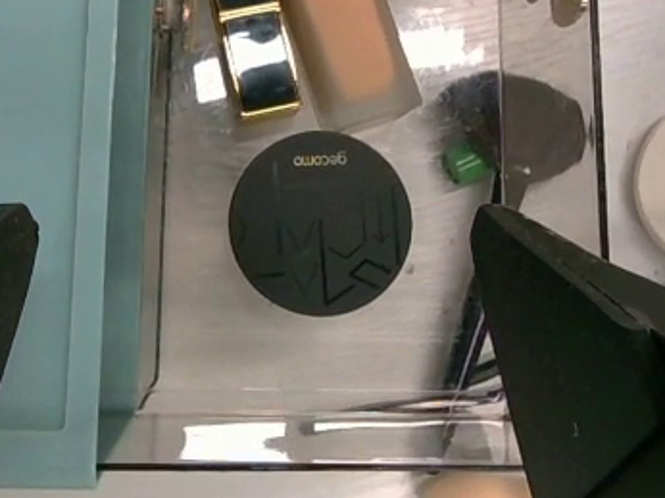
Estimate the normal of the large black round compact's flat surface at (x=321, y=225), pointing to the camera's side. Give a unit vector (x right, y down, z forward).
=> x=0.14, y=-0.02, z=-0.99
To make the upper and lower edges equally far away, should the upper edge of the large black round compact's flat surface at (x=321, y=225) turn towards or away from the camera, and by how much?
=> turn it towards the camera by 3 degrees
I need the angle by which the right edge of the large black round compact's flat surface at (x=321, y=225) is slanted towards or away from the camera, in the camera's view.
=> away by 7 degrees
